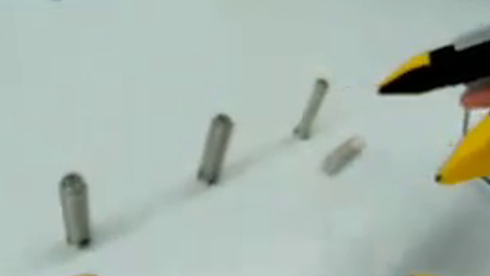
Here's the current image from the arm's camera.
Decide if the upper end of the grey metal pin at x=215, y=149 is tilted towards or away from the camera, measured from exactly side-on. Towards.
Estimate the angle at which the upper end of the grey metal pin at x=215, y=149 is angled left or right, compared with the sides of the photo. Right by 15 deg.
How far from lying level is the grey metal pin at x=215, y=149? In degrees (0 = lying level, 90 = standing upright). 89 deg.
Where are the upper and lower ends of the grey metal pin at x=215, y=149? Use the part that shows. x=224, y=115 and x=206, y=183
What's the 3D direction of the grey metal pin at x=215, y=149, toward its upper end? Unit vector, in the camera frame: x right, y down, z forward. x=0.24, y=-0.73, z=-0.64
